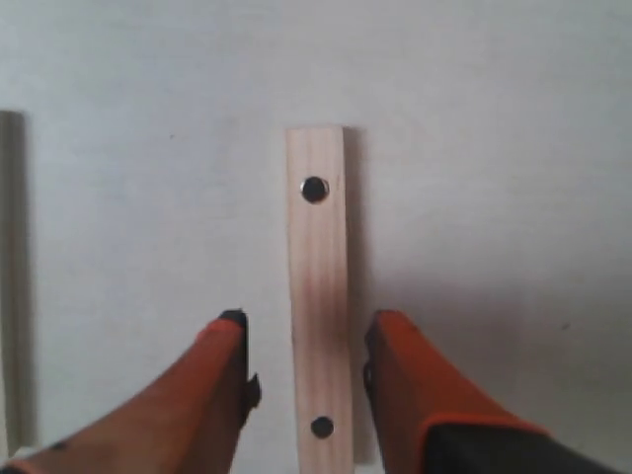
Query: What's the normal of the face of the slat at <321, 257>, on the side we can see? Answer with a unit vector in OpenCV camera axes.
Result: x=0.00, y=0.14, z=-0.99
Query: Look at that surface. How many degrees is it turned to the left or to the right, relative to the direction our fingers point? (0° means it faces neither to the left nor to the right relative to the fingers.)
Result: left by 1 deg
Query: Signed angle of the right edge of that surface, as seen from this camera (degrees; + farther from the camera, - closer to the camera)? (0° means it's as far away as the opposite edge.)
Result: 1
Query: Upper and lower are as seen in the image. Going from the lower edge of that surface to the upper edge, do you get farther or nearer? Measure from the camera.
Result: nearer
